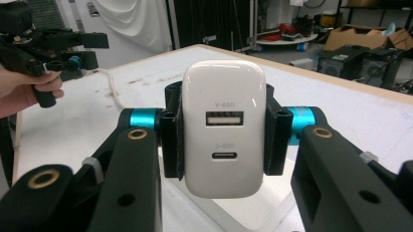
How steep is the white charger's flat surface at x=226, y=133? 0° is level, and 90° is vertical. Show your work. Normal (right, down, forward): x=0.01, y=0.11, z=-0.99
Up: x=-0.08, y=-0.84, z=-0.53
Result: 64°.
